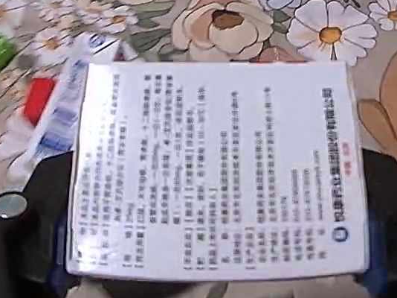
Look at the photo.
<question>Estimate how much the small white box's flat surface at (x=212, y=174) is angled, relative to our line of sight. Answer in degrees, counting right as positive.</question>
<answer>-2</answer>
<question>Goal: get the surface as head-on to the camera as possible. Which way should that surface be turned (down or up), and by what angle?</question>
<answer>turn it 12 degrees down</answer>
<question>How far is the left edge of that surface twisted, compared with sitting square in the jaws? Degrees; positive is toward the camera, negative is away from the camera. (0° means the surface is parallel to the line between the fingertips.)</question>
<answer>-2</answer>
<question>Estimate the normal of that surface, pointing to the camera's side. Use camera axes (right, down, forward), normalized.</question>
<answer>(-0.06, -0.27, -0.96)</answer>
